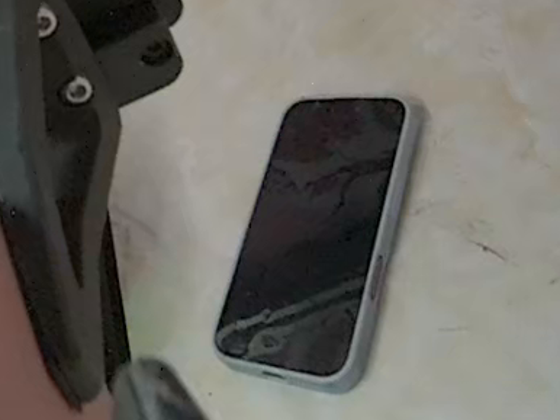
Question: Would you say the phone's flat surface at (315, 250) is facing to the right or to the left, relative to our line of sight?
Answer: To the left

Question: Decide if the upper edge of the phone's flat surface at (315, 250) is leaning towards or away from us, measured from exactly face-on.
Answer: Away from us

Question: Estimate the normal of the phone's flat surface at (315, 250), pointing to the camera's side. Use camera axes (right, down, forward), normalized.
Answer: [-0.43, -0.55, -0.71]

